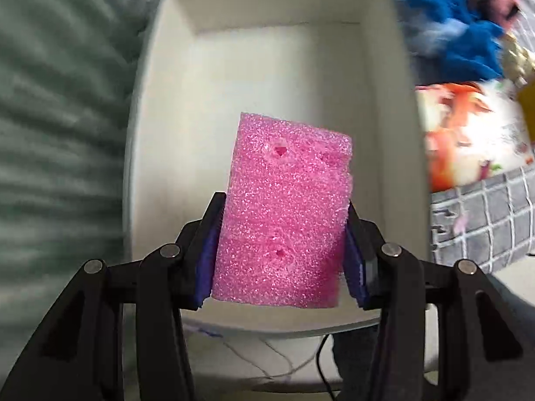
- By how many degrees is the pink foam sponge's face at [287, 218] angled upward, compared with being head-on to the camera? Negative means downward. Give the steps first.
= Normal (right, down, forward): [0.10, -0.11, -0.99]
Result: 3
